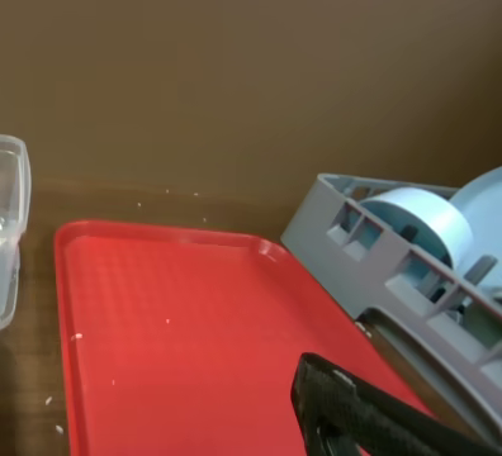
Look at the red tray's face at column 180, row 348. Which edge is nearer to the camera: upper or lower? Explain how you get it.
Normal (right, down, forward): x=0.35, y=-0.83, z=-0.43
Result: the lower edge

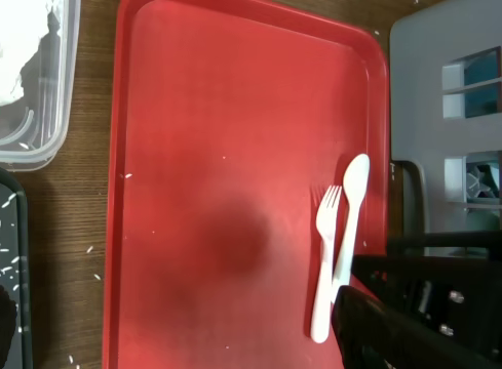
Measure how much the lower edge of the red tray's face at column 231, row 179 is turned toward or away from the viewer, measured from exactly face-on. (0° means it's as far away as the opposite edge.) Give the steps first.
Normal (right, down, forward): x=0.55, y=-0.02, z=-0.84
Result: toward the viewer by 2°

